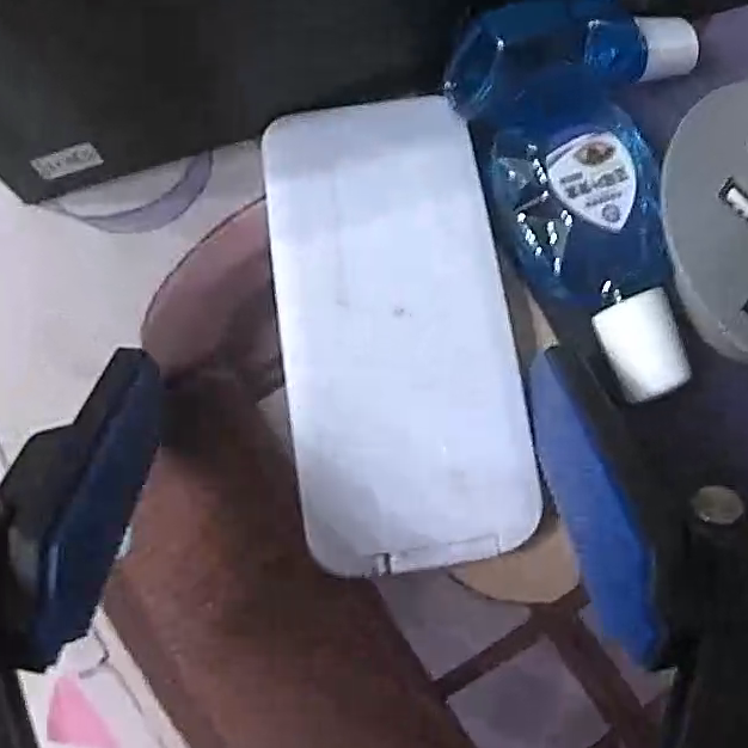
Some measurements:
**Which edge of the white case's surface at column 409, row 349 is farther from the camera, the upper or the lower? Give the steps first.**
Normal (right, down, forward): [0.02, -0.13, -0.99]
Result: upper

